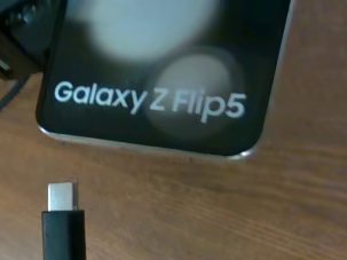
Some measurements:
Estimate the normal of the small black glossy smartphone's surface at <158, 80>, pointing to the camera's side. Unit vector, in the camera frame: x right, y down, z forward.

x=-0.14, y=-0.26, z=-0.96

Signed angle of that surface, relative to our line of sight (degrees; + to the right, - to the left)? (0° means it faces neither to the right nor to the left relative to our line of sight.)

-11

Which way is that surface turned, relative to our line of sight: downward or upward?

Up.

